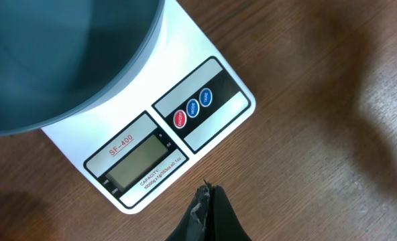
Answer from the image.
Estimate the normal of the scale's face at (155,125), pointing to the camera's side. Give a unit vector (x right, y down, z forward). x=0.07, y=0.07, z=-1.00
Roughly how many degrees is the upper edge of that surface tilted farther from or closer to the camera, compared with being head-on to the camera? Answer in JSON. {"direction": "closer", "degrees": 5}
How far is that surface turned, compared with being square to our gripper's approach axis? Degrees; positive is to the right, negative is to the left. 9
